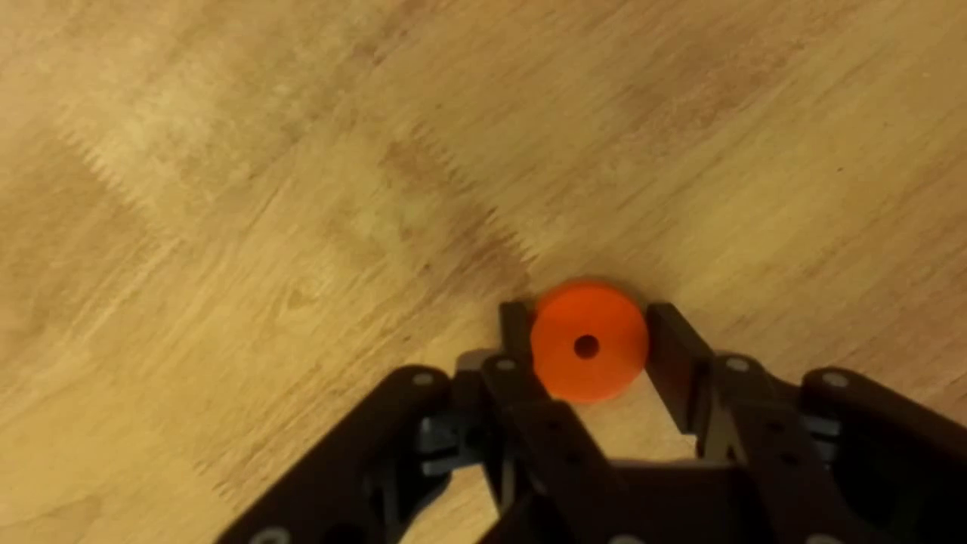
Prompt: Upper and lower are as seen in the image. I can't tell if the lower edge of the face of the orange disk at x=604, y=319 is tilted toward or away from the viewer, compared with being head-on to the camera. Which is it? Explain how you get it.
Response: Normal (right, down, forward): [-0.06, 0.15, -0.99]
Result: Away from the viewer.

